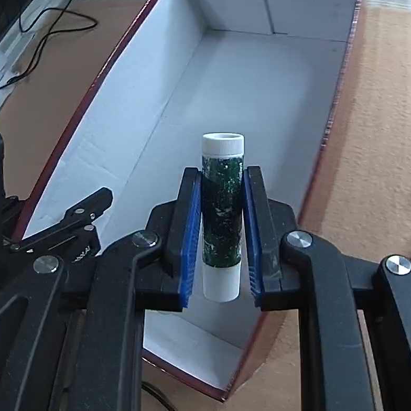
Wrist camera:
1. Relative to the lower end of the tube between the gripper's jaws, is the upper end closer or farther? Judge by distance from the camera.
Closer
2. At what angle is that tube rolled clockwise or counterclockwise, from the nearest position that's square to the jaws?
0 deg
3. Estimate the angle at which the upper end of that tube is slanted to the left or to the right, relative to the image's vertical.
1 deg right
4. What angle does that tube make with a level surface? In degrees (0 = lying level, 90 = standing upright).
36 deg
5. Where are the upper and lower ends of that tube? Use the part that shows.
[223, 132] and [221, 302]
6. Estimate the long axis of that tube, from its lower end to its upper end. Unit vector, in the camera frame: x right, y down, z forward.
[0.00, -0.92, -0.38]
